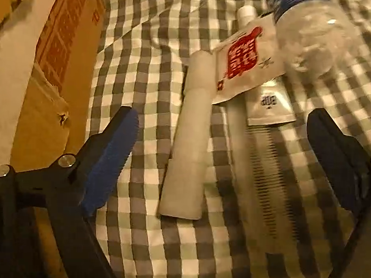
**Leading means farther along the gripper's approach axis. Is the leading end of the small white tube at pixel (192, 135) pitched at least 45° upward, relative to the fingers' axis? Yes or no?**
No.

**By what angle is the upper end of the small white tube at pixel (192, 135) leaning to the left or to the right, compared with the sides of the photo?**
To the right by 9°.

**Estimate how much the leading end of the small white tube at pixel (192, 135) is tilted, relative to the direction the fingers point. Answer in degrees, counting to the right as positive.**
5

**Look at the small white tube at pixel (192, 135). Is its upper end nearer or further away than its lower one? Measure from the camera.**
Further away.

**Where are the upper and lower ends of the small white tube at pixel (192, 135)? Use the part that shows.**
(206, 51) and (180, 218)

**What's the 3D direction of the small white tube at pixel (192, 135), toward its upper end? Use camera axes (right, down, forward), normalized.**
(0.16, -0.90, 0.41)

